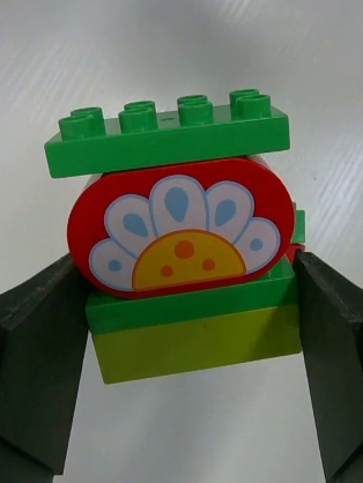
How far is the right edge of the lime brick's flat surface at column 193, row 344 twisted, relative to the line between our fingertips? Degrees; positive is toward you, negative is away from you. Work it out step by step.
Normal (right, down, forward): x=0.04, y=0.44, z=-0.90
Line between the fingertips: x=1.00, y=-0.01, z=-0.07
Result: -6
